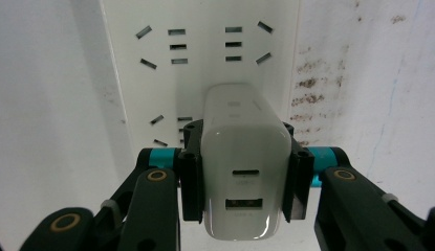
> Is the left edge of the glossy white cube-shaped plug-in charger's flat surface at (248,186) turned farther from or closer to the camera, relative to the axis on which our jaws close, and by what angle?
2° closer to the camera
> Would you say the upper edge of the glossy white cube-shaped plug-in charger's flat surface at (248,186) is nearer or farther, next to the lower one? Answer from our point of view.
Nearer
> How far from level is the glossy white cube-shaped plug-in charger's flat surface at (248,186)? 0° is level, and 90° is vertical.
3°
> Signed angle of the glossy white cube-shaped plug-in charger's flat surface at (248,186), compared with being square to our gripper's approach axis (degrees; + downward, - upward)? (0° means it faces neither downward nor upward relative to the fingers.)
5
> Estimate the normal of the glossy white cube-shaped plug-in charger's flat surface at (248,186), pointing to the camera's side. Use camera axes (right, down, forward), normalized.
x=0.06, y=0.38, z=-0.92
